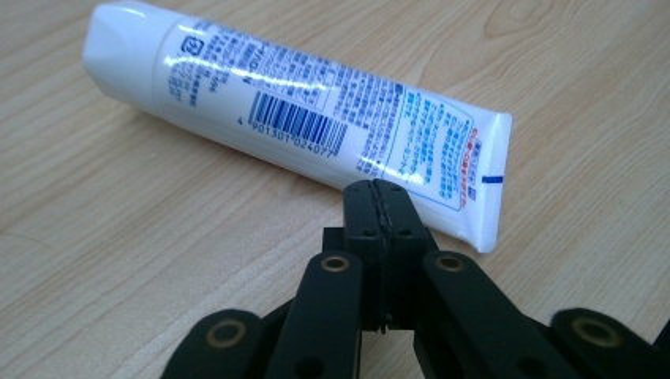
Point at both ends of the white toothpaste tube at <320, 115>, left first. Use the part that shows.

<86, 39> and <524, 181>

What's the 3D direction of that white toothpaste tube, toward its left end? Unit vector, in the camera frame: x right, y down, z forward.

[-0.95, -0.28, -0.16]

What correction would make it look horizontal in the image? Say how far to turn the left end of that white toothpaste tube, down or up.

Turn it down by 18°.

